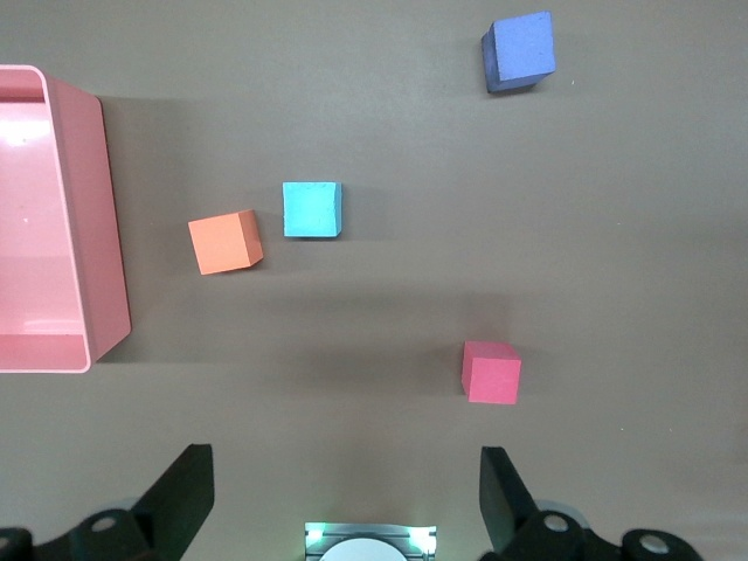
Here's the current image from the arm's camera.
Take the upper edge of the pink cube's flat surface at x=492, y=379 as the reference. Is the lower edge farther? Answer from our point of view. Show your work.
Normal (right, down, forward): [-0.04, 0.23, -0.97]
Result: yes
